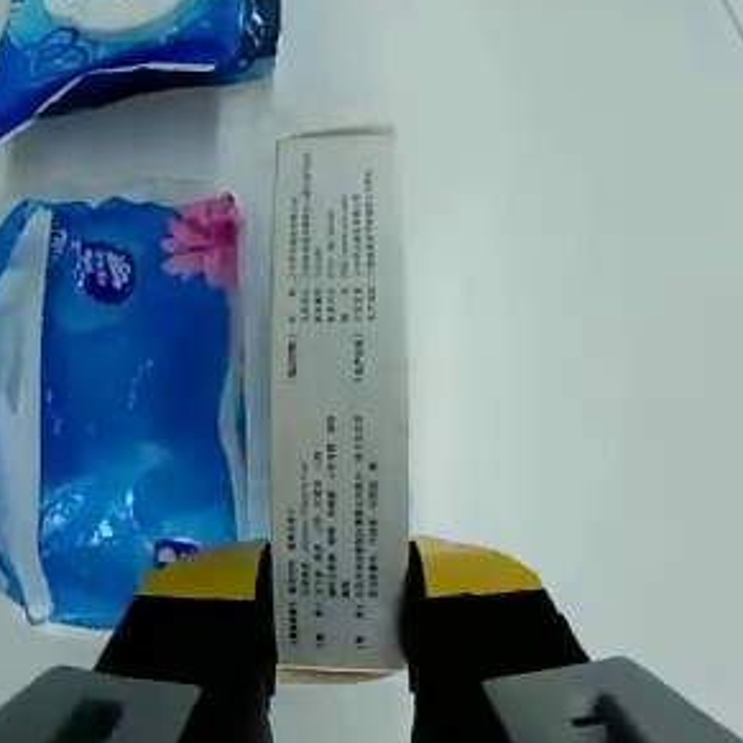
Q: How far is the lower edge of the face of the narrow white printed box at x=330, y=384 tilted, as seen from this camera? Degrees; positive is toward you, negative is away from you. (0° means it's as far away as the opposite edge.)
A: 6
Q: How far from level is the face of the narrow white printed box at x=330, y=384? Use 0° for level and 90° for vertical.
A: 1°
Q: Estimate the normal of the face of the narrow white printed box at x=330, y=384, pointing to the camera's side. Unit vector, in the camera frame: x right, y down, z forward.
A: [0.02, -0.13, -0.99]
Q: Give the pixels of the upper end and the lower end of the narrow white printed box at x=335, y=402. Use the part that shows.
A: x=333, y=131 and x=339, y=671
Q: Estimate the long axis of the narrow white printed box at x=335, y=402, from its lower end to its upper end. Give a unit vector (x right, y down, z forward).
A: [-0.02, -0.99, 0.13]
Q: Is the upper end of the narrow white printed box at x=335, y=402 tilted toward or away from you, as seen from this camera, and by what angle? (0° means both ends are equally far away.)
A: away by 5°
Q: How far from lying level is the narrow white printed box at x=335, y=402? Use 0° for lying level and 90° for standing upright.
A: 0°
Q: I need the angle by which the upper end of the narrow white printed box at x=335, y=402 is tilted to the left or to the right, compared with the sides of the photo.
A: left by 1°
